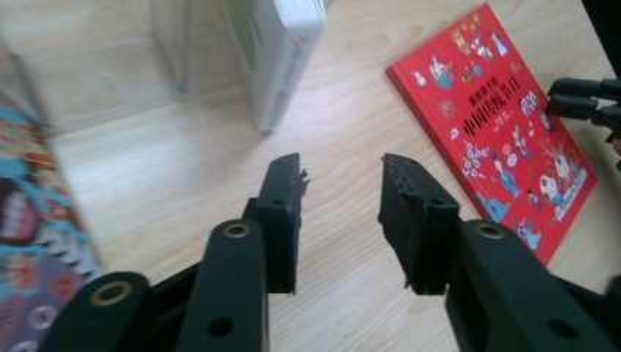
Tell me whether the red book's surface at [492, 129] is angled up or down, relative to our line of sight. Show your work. Normal (right, down, forward): (0.38, -0.18, -0.90)
Result: up
